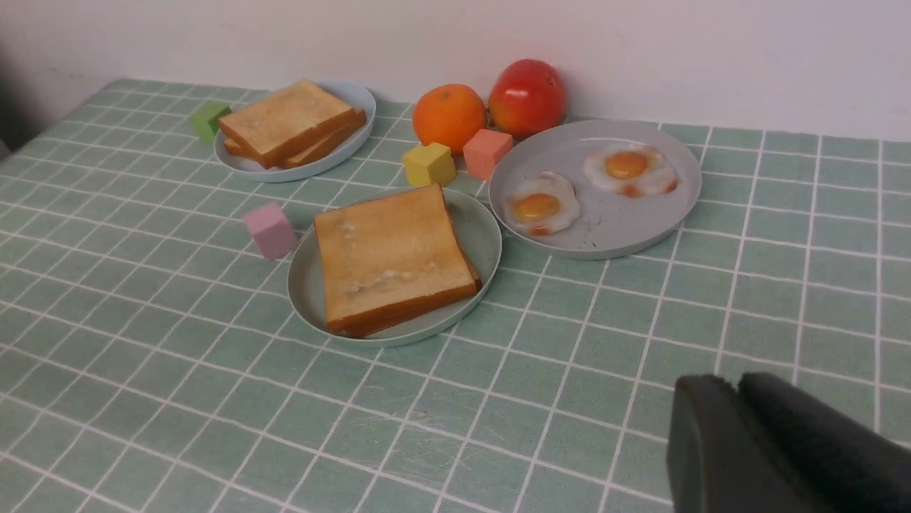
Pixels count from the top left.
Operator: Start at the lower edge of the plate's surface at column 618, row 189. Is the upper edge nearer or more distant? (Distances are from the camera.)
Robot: more distant
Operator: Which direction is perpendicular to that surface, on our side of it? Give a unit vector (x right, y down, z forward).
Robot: (-0.18, -0.67, -0.72)
